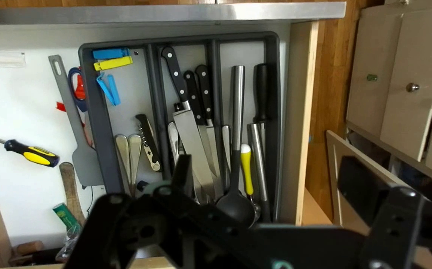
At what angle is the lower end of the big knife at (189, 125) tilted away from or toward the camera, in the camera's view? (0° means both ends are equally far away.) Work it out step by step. Ends: lower (210, 201); upper (167, 46)
Axis, upper to lower (right, down, forward): x=0.21, y=0.90, z=0.38
Result: 21 degrees away from the camera.
